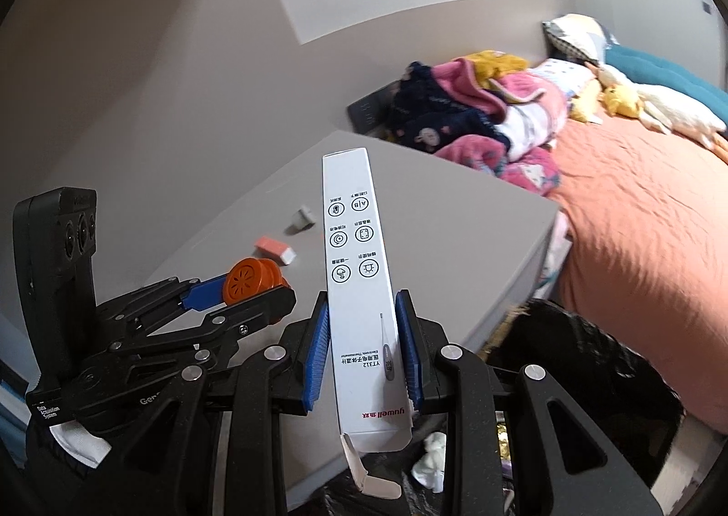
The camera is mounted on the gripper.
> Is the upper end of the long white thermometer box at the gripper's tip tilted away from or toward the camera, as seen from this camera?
Away from the camera.
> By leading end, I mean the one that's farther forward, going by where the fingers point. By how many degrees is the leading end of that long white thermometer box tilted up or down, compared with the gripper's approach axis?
41° up.
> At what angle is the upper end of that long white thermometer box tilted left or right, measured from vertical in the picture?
6° left.
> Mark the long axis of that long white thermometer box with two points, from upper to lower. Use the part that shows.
<345, 149> and <375, 453>
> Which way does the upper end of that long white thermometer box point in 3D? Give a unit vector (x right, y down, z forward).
x=-0.10, y=-0.88, z=0.47
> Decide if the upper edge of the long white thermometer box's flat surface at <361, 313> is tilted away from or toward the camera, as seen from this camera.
Away from the camera.
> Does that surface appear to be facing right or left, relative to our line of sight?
Left.
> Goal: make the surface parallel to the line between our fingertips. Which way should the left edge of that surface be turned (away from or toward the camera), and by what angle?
Turn it 9° toward the camera.
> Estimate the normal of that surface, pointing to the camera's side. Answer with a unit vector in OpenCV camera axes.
x=-0.16, y=-0.45, z=-0.88
